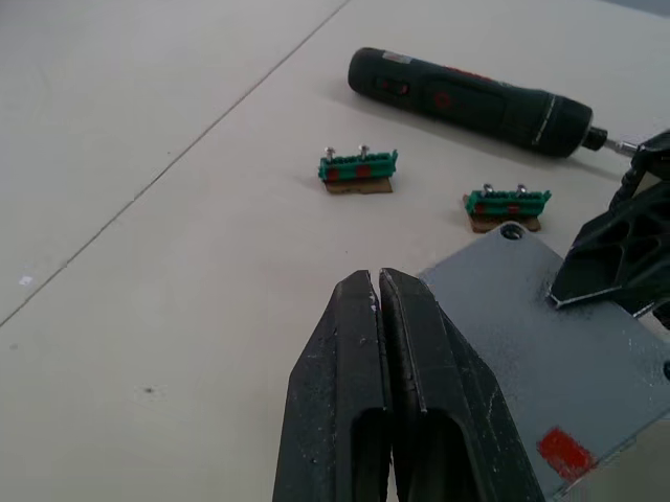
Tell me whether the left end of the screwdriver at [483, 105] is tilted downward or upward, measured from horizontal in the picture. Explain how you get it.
Ends: left [349, 65]; right [635, 151]
Result: Upward.
